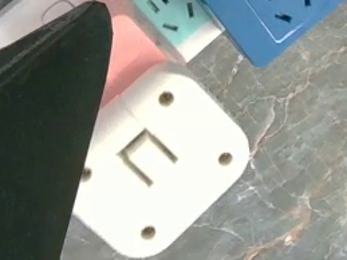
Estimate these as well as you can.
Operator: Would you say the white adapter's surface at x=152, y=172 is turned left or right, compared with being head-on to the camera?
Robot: Right.
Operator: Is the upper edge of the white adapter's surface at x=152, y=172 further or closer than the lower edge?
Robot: Closer.
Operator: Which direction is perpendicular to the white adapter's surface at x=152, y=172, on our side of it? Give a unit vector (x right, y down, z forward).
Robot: x=0.15, y=0.39, z=-0.91
